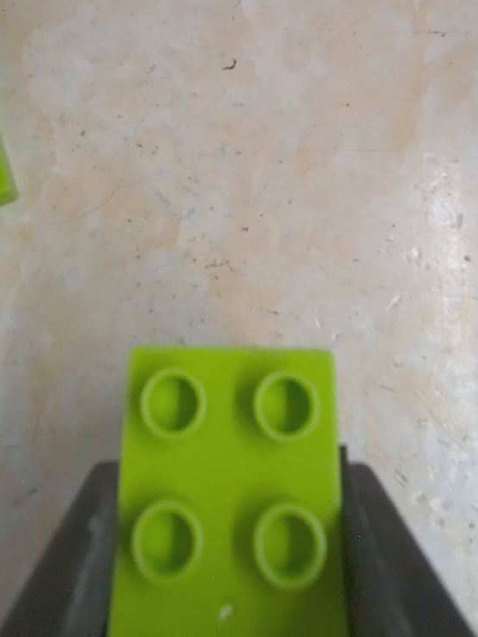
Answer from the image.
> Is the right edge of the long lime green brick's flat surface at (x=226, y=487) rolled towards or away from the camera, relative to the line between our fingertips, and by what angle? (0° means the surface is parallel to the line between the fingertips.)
1° towards the camera
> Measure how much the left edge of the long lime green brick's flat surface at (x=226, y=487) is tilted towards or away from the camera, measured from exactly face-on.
0°
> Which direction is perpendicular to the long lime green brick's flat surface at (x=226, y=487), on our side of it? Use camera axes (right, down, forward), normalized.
[0.02, -0.21, -0.98]
